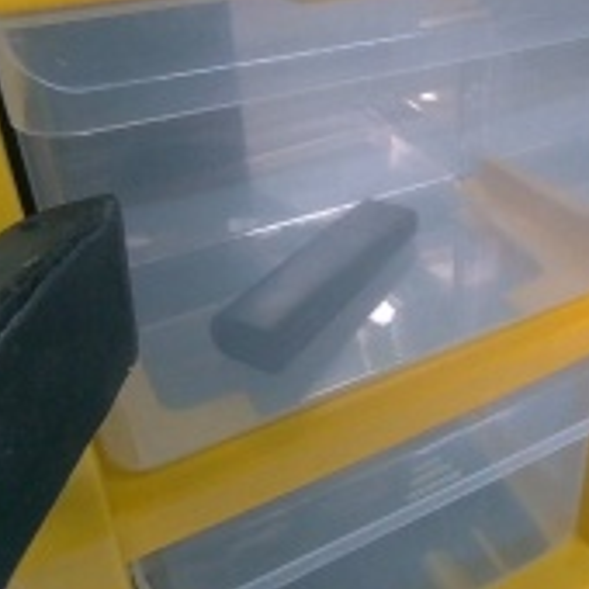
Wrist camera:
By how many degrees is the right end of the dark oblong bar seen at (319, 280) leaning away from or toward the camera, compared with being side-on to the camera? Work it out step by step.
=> Ends: right (404, 201); left (231, 362)
Axis, left to right (right, down, forward): [0.74, -0.68, -0.05]
Result: Toward the camera by 1°.
